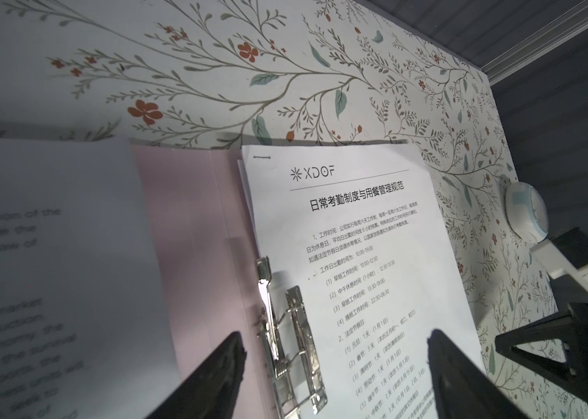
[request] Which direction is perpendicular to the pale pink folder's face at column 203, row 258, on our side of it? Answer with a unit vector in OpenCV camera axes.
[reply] x=0.44, y=-0.23, z=-0.87
